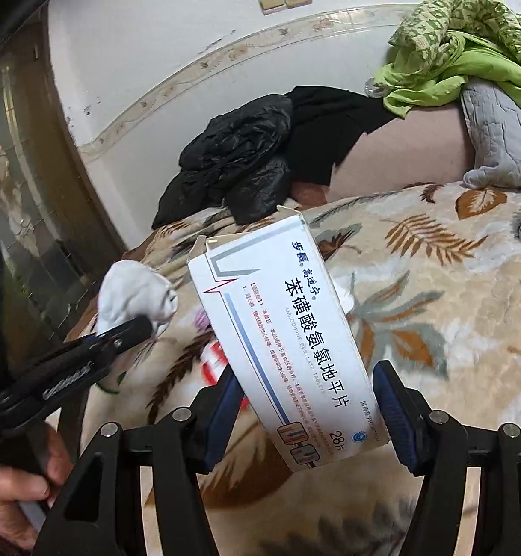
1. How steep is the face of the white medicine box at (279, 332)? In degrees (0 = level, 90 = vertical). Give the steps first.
Normal (right, down, forward): x=-0.02, y=-0.04, z=-1.00
Up: x=-0.37, y=-0.79, z=-0.49
Result: 59°.
